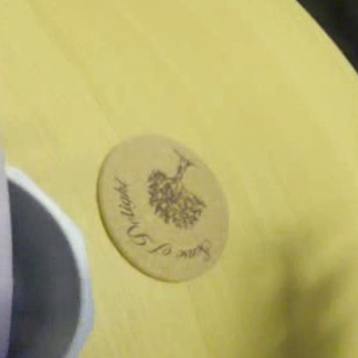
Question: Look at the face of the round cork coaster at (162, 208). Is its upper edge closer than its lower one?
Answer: Nope.

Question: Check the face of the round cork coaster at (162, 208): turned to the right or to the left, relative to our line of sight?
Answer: Right.

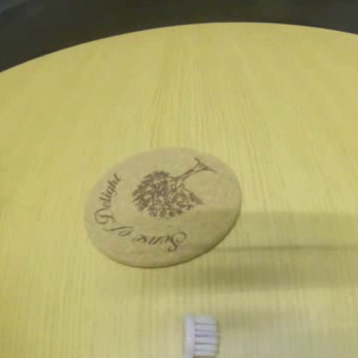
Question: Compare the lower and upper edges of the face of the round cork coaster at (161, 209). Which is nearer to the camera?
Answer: Lower.

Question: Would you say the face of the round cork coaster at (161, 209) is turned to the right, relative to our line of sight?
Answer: Nope.

